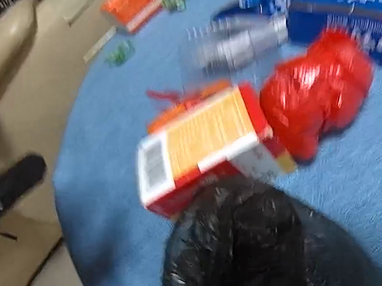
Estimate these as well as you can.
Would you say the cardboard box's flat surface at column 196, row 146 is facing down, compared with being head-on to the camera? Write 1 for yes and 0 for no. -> 0
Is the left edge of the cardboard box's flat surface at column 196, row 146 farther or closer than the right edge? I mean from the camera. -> farther
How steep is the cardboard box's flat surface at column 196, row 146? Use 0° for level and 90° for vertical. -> 2°
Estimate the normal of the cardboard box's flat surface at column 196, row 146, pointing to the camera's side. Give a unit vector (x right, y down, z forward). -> [-0.55, -0.52, -0.66]
